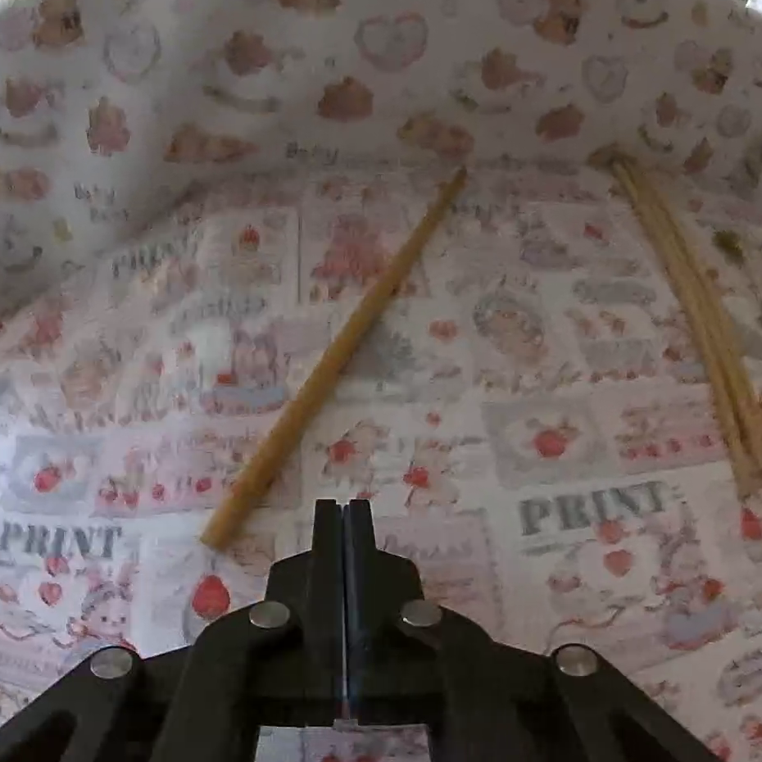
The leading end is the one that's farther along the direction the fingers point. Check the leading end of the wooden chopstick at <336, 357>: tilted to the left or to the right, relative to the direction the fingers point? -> to the right
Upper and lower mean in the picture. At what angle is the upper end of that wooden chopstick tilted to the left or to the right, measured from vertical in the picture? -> to the right by 34 degrees
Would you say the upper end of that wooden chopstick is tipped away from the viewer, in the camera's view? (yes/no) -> yes
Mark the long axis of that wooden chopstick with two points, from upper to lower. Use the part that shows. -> <465, 169> and <208, 546>
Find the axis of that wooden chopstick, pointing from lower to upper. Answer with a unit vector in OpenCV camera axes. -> x=0.40, y=-0.69, z=0.60
